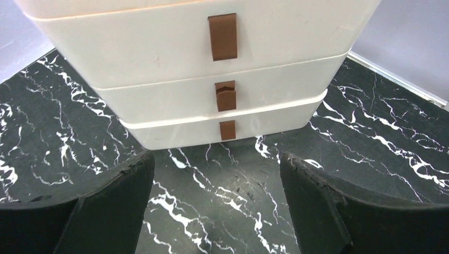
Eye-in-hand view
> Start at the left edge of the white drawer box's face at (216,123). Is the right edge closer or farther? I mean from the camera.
farther
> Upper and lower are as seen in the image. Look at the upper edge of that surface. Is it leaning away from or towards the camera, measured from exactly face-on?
towards the camera
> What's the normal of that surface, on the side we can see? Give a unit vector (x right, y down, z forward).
(0.17, 0.88, -0.45)
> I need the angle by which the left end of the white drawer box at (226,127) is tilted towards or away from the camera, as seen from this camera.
4 degrees towards the camera
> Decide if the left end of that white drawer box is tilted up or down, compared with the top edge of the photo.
down
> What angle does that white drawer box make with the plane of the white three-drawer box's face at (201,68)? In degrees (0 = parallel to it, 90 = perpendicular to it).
0 degrees
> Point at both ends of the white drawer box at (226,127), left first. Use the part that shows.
(125,143) and (329,110)
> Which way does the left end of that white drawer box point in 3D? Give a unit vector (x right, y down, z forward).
(-0.99, 0.16, -0.05)
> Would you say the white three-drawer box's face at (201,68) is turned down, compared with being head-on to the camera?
yep
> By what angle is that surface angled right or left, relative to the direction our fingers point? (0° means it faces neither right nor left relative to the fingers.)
9 degrees right
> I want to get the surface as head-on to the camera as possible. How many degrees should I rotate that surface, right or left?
turn it 9 degrees left
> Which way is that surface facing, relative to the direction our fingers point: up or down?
down
